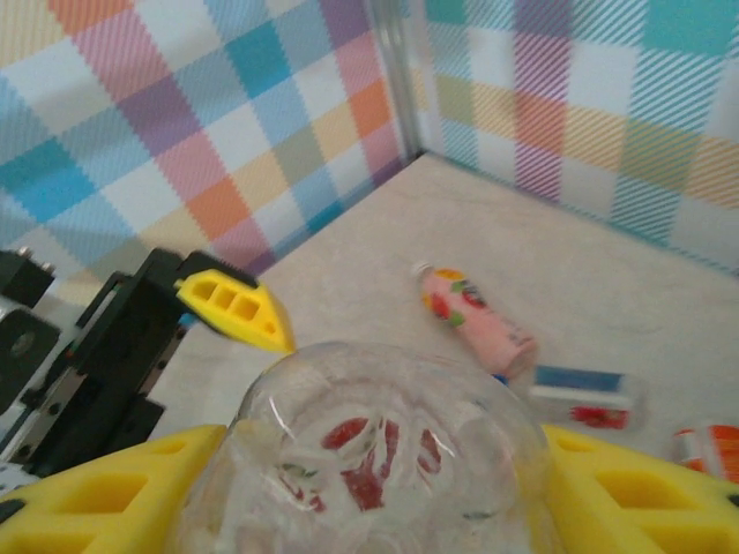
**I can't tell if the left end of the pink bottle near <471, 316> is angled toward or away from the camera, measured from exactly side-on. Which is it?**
away from the camera

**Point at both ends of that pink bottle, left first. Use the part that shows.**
<417, 265> and <528, 372>

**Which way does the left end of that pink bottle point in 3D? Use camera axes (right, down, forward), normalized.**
[-0.51, -0.57, 0.64]

